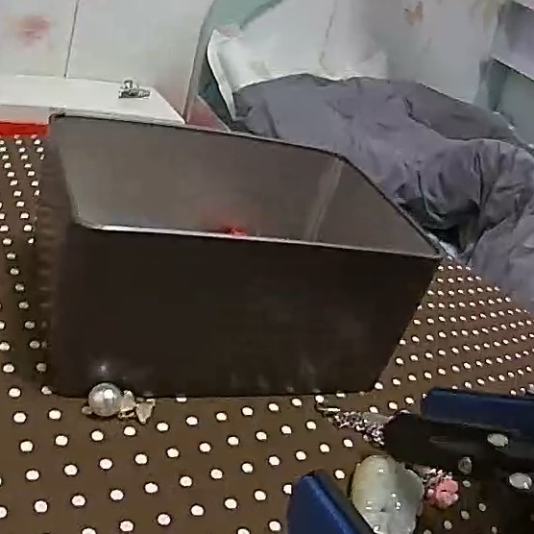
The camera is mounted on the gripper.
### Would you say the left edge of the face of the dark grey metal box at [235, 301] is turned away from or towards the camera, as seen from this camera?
Towards

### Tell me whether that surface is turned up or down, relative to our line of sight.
Down

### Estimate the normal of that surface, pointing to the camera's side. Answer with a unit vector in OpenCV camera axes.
x=0.37, y=0.57, z=-0.74

